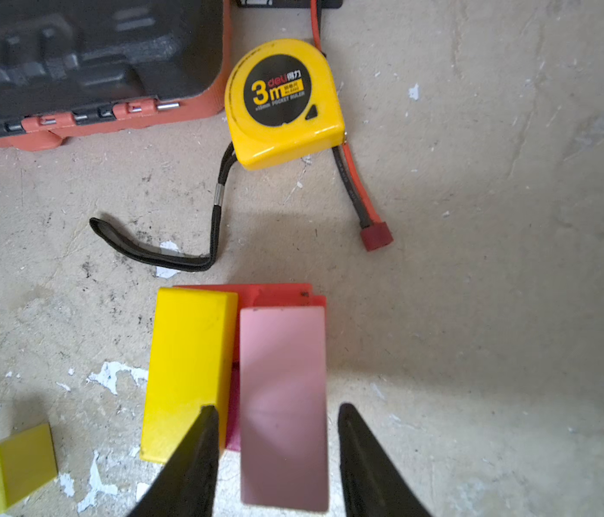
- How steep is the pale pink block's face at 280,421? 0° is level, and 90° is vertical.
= 5°
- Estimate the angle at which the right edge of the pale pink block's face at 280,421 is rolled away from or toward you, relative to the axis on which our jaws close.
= Toward by 6°
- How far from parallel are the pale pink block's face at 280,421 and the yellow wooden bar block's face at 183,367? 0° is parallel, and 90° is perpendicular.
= 6°
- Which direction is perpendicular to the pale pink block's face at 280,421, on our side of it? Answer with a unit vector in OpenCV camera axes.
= (-0.01, -0.08, -1.00)
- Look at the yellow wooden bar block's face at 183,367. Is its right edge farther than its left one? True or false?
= False
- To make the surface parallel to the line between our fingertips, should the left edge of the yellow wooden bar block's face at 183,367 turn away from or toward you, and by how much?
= Turn it toward me by 12°
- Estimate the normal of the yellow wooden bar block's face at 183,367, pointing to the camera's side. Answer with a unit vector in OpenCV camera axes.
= (-0.11, -0.13, -0.99)
